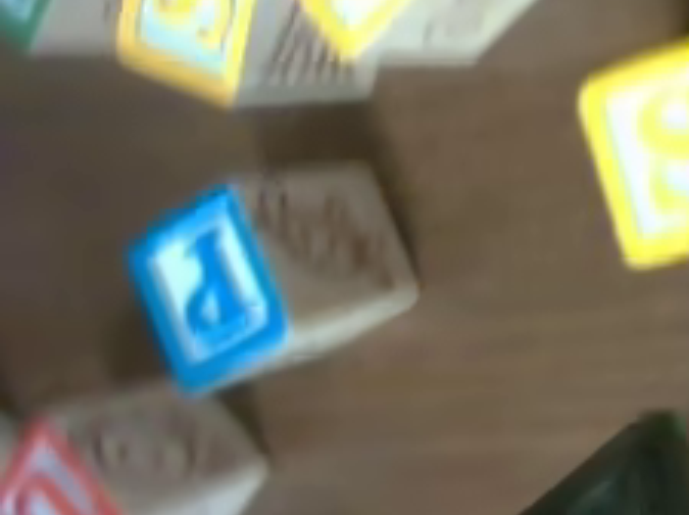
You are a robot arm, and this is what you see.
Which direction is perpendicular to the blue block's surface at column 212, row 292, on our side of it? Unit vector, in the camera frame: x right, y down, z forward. (-0.74, 0.14, -0.66)
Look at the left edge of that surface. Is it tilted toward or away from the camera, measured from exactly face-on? away
